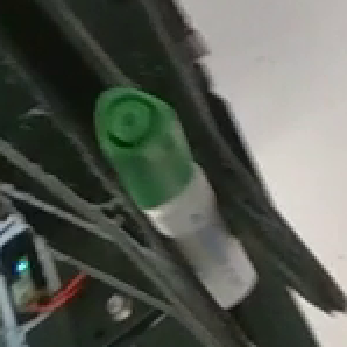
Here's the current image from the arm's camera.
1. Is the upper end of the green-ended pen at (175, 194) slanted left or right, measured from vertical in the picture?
Left
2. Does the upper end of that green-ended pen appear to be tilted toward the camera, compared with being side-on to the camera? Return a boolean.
True
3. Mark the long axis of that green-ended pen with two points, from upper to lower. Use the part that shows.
(110, 89) and (242, 300)
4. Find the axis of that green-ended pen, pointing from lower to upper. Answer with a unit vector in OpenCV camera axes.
(-0.32, -0.53, -0.79)
